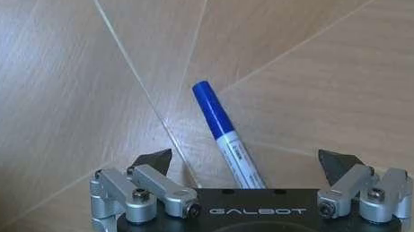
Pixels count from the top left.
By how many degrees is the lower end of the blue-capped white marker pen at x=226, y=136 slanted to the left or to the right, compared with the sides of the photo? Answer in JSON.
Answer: {"direction": "right", "degrees": 27}
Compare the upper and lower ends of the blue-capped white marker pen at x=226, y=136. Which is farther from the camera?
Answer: the upper end
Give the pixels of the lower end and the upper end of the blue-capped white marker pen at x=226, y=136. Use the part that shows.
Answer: x=254, y=193 and x=198, y=82
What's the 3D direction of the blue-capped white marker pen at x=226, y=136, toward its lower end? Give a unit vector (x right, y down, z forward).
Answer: [0.42, 0.84, -0.34]
